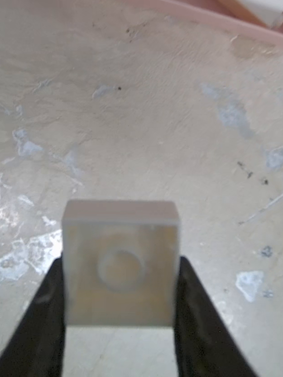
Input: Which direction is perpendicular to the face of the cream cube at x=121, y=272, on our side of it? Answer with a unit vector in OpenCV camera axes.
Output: (0.11, 0.42, -0.90)
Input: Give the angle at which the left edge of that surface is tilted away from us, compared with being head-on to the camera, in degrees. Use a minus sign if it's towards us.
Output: -3
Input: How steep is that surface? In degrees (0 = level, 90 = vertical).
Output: 7 degrees.
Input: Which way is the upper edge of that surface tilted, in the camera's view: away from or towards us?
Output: Towards us.
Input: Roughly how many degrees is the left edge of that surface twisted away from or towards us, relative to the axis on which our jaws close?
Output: Towards us by 1 degree.
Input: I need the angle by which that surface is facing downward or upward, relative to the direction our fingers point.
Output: Upward by 17 degrees.
